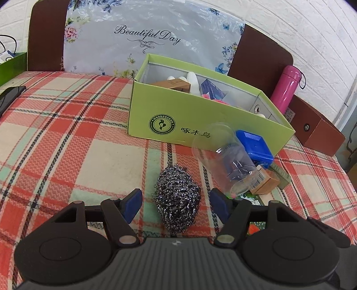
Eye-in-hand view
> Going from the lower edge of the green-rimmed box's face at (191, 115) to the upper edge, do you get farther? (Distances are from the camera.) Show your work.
Normal (right, down, forward): (0.04, 0.71, -0.71)
Result: No
